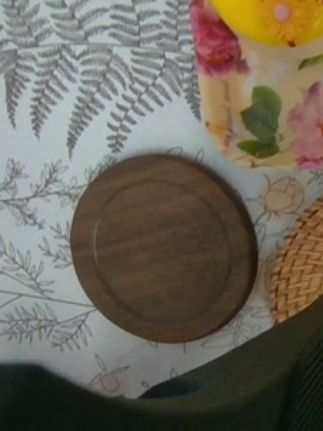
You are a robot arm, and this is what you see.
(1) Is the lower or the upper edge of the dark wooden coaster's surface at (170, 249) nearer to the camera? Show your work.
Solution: Normal (right, down, forward): (-0.52, 0.18, -0.83)
Result: Upper
